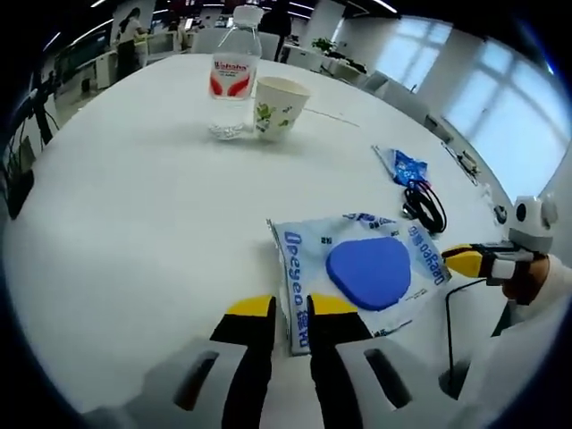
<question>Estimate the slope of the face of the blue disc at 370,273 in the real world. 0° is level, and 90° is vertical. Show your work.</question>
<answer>Normal (right, down, forward): (0.24, -0.57, -0.78)
Up: (0.27, -0.56, -0.78)
Result: 1°</answer>
